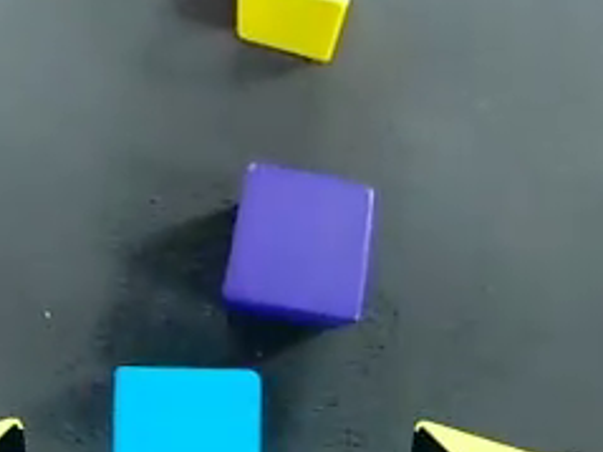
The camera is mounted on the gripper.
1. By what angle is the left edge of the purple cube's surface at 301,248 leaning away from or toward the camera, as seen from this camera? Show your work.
Normal (right, down, forward): [0.15, -0.24, -0.96]
Result: 9° toward
